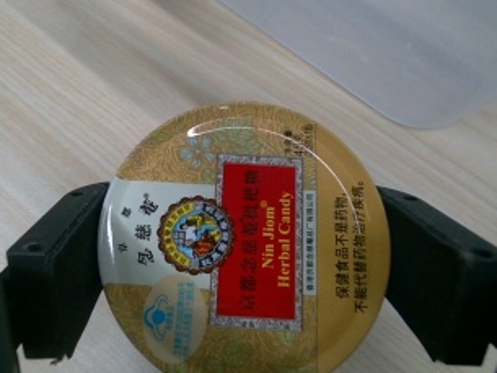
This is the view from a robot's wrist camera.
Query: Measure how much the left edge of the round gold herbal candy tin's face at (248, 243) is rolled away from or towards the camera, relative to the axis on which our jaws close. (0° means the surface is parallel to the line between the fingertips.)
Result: away by 2°
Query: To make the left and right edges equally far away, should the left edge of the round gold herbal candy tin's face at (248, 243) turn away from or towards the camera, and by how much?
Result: turn it away from the camera by 6°
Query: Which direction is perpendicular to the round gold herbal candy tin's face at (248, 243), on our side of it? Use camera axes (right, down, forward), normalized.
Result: (0.11, -0.14, -0.98)
